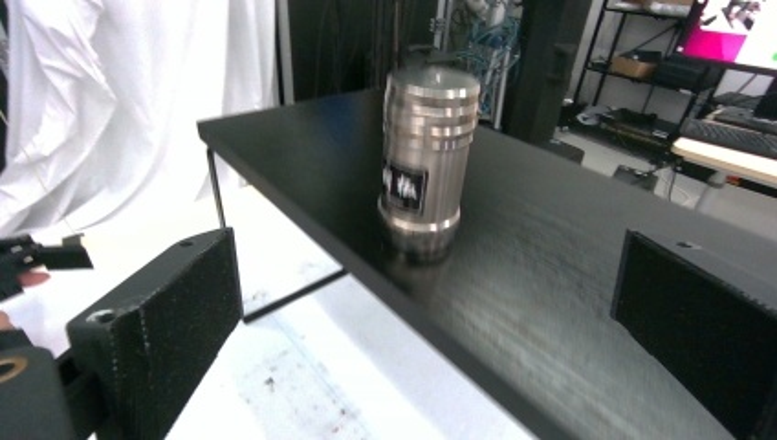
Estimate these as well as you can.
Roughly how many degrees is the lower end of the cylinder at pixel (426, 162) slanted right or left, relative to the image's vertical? Left by 3 degrees
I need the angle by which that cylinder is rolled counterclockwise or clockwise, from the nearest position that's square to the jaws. 0 degrees
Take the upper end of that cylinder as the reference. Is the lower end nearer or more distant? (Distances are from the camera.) More distant
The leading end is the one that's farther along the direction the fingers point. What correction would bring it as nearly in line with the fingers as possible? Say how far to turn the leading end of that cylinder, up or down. Turn it up by 75 degrees
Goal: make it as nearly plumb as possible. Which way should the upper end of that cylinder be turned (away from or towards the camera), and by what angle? 0 degrees
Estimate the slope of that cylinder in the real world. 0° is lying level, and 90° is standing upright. 86 degrees
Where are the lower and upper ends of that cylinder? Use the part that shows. (420, 261) and (432, 57)
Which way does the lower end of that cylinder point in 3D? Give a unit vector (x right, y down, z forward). x=-0.01, y=0.84, z=0.54
